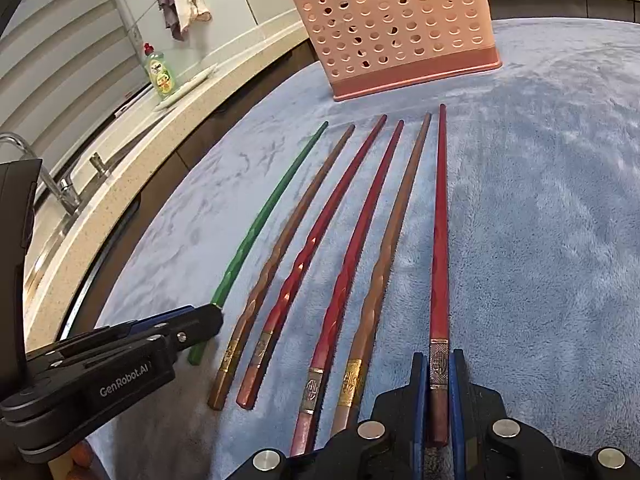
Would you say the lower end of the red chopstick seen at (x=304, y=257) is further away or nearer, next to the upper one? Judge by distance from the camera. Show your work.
Ends: lower (x=243, y=408); upper (x=385, y=115)
Axis, upper to lower (right, down, forward): (-0.38, 0.75, -0.54)
Result: nearer
